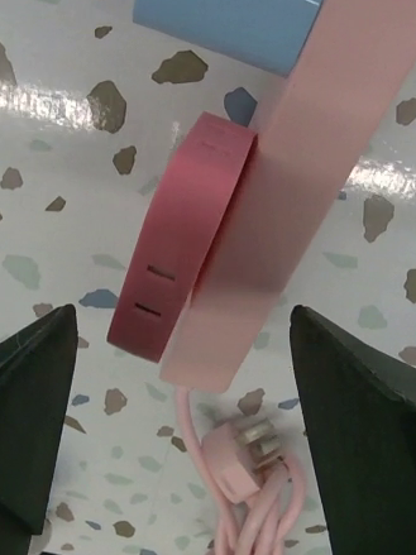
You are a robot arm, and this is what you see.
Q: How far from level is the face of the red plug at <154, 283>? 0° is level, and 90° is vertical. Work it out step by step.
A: Normal (right, down, forward): x=-0.06, y=0.54, z=-0.84
Up: x=-0.06, y=0.55, z=-0.84
Result: 1°
